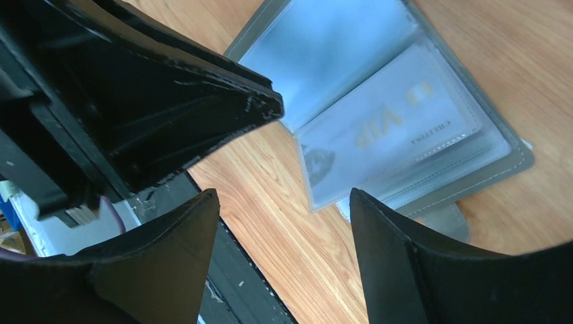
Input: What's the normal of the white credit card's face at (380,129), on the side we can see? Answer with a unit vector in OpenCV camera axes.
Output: (-0.65, -0.10, -0.75)
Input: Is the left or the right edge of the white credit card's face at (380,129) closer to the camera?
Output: Right.
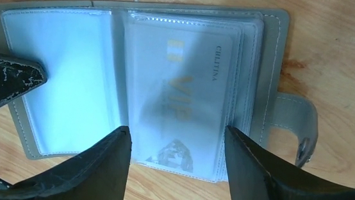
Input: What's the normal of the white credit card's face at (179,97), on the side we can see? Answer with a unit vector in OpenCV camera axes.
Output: (-0.29, 0.39, -0.87)
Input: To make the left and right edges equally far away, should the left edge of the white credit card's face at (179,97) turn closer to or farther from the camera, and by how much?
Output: Turn it closer to the camera by 18°.
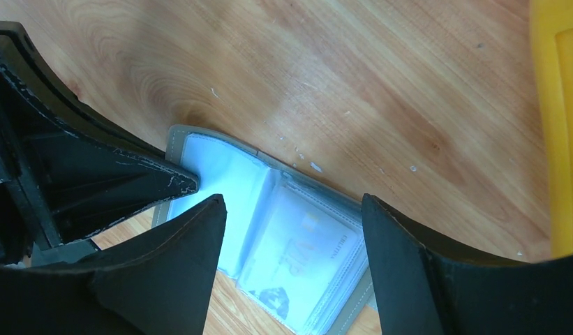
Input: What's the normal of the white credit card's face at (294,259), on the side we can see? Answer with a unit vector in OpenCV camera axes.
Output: (-0.39, 0.23, -0.89)
